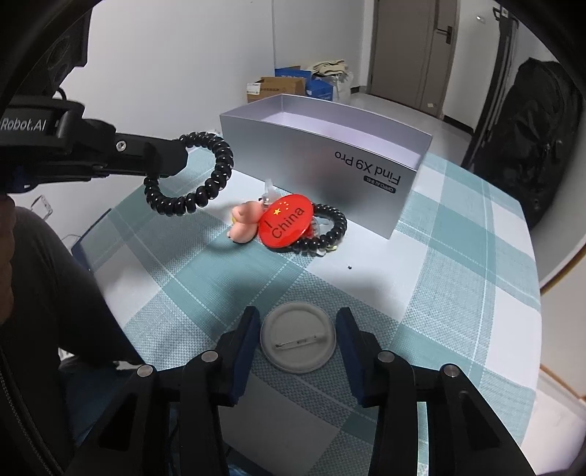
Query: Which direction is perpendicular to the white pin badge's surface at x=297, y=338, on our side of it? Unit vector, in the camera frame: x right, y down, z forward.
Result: x=-0.04, y=-0.67, z=-0.74
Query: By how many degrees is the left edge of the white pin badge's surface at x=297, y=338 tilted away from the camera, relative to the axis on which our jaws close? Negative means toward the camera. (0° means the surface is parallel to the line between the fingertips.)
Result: 1
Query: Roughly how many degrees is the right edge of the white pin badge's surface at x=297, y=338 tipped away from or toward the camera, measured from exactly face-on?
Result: 1 degree toward
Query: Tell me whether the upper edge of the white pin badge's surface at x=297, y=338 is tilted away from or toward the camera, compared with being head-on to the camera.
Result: away
